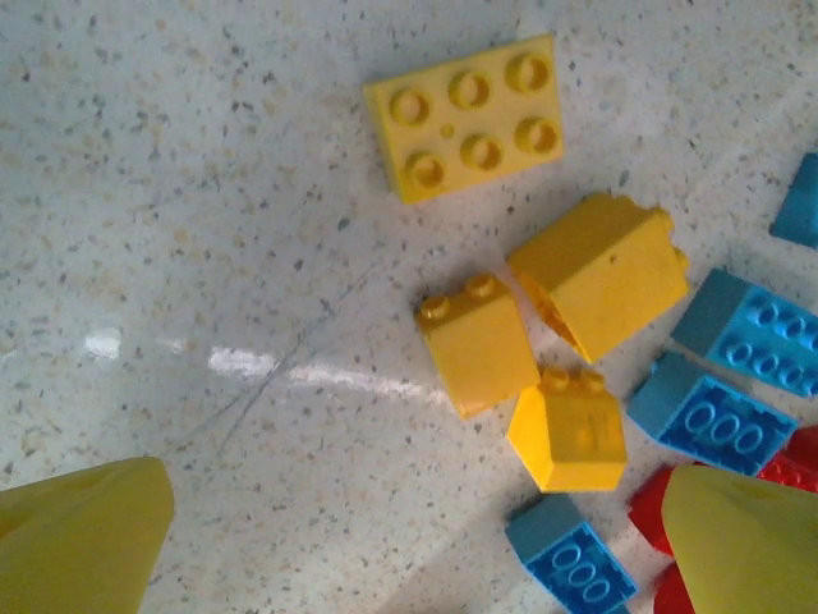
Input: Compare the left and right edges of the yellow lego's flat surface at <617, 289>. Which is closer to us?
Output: Left.
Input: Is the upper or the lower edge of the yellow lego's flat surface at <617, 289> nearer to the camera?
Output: Upper.
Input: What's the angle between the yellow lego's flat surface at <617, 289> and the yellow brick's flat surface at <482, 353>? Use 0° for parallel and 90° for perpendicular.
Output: 1 degree.
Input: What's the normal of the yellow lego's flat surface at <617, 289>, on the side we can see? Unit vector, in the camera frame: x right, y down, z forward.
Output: (0.23, 0.39, -0.89)
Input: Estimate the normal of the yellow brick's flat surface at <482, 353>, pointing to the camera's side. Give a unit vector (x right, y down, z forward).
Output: (0.22, 0.38, -0.90)
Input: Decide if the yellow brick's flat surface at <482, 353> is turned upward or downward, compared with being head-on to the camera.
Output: Down.
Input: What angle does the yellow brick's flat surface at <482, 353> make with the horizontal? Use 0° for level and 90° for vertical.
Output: 1 degree.
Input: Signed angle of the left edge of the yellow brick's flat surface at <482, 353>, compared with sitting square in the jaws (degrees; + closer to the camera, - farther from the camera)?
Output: 14
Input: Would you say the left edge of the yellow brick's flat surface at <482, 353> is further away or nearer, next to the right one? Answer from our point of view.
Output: Nearer.
